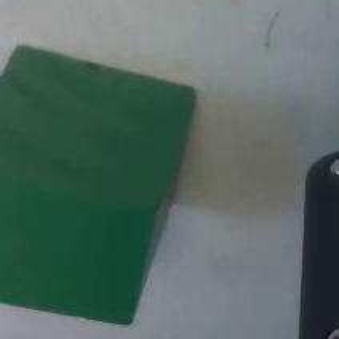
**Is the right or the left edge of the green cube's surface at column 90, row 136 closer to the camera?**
Left

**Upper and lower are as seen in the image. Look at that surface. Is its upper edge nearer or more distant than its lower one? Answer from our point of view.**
More distant

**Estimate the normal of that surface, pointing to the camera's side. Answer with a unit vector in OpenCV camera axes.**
[0.15, -0.68, -0.72]

